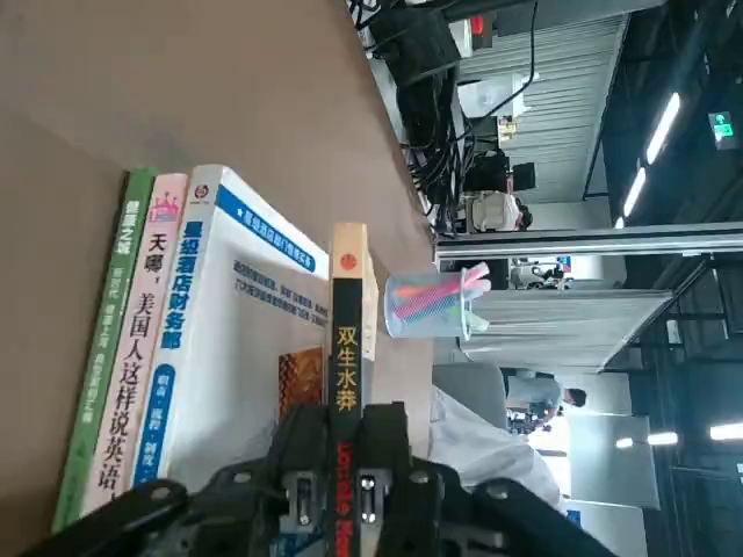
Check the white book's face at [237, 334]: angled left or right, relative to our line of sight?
Right.
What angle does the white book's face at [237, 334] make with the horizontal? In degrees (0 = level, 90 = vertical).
2 degrees.
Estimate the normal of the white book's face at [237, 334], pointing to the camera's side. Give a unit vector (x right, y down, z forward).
(0.95, -0.02, -0.33)
